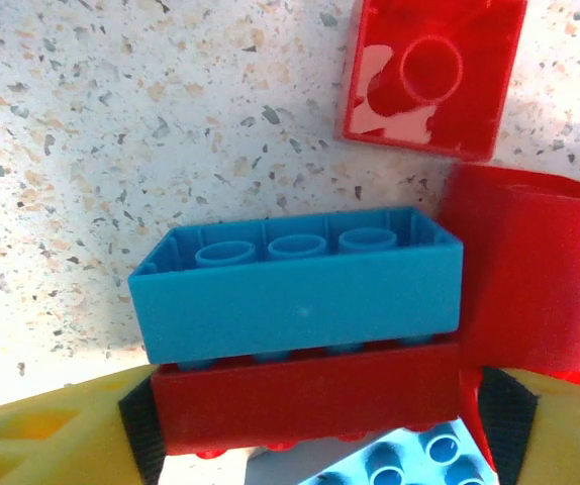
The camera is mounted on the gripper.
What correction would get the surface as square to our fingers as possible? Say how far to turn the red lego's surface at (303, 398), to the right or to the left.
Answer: turn it to the left by 6°
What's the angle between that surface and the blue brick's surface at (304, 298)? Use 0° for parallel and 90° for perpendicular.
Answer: 0°
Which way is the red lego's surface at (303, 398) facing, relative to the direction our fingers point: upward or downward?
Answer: upward
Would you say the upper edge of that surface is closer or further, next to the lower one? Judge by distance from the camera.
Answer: closer
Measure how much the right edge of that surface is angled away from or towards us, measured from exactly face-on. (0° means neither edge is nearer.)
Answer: away from us by 3°
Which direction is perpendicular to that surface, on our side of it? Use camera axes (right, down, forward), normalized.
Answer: (0.01, 0.24, -0.97)
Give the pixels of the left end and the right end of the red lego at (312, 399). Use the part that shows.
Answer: (150, 420) and (465, 378)
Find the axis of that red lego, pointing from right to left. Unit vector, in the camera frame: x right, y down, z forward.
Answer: (-0.99, 0.11, 0.01)
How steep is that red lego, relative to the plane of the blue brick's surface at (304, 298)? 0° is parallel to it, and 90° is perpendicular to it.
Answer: 0°
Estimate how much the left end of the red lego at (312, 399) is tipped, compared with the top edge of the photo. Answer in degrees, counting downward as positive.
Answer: 8
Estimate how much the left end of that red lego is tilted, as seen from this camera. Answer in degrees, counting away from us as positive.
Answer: 0
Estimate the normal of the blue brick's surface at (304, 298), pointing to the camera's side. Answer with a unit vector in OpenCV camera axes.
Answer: (0.01, 0.24, -0.97)
